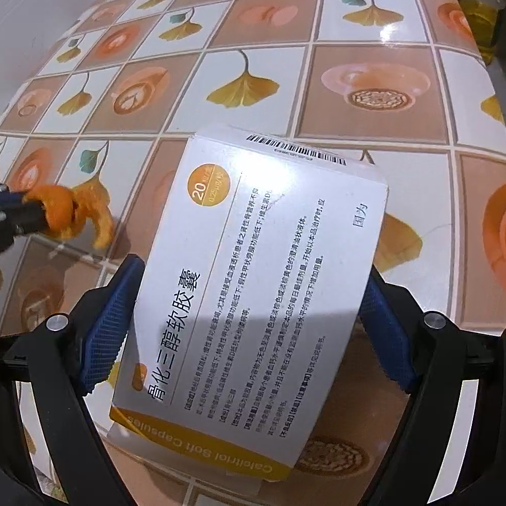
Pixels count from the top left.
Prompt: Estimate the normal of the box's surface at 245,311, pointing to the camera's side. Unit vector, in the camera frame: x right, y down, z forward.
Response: [-0.11, -0.04, -0.99]

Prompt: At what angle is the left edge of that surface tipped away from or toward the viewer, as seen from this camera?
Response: 8 degrees away

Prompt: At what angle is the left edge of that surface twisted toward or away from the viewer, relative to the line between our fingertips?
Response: 7 degrees away

